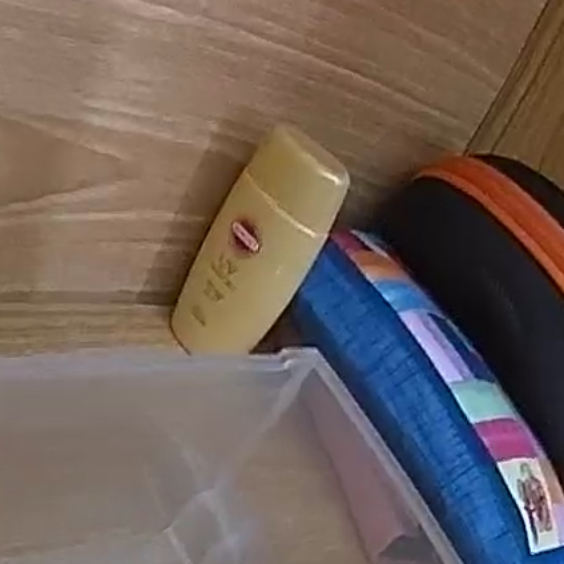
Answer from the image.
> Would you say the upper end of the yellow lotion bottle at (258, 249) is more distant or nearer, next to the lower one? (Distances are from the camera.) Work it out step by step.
Ends: upper (313, 140); lower (200, 357)
Axis, lower to upper (right, down, forward): [0.46, -0.79, -0.40]
Result: nearer
